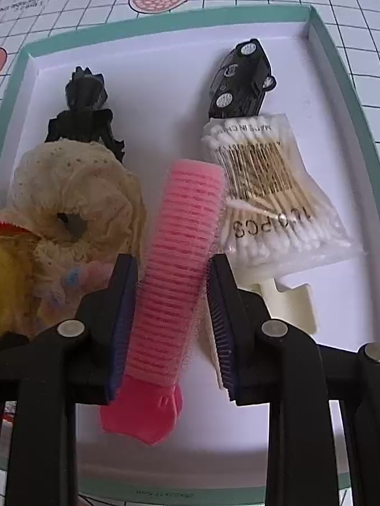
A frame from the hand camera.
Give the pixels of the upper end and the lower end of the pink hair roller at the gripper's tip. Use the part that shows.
(199, 161) and (137, 442)

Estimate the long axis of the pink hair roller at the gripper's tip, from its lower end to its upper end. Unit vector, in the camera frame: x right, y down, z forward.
[0.20, -0.98, 0.09]

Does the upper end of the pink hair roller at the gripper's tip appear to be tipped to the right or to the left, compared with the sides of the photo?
to the right

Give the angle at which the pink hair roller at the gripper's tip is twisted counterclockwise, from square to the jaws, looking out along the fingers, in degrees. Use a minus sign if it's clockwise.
-14

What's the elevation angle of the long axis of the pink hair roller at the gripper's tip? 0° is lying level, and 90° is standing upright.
7°

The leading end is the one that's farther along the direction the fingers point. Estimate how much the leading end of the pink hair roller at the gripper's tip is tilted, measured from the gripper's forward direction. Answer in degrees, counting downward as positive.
-58

